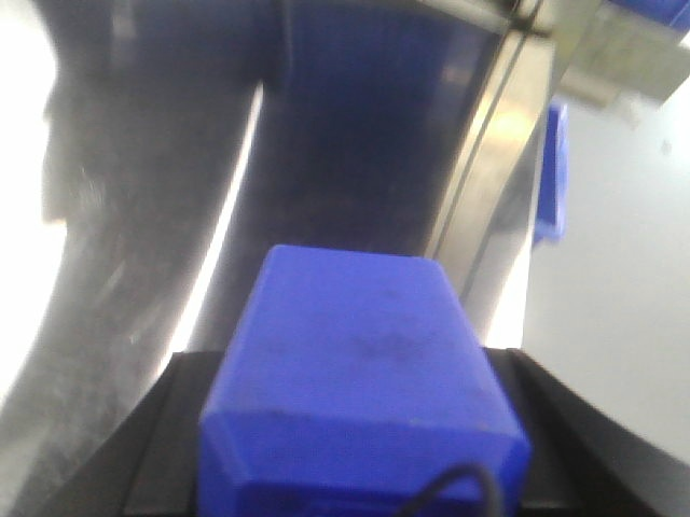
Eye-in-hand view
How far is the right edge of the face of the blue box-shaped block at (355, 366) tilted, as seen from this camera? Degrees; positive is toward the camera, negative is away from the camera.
-6

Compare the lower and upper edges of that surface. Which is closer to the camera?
Lower

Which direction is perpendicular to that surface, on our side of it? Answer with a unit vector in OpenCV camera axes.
(0.05, -0.92, -0.40)

